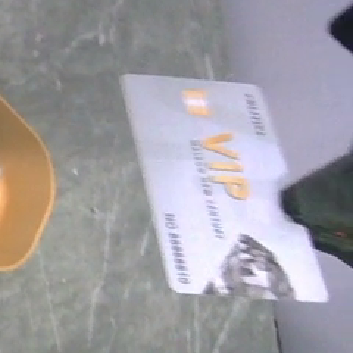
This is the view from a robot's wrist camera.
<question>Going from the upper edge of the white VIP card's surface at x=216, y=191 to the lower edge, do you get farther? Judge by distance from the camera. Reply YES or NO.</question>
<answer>NO</answer>
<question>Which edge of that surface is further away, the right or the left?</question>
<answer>right</answer>
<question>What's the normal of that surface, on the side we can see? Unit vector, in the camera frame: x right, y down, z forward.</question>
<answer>[0.57, -0.47, -0.67]</answer>
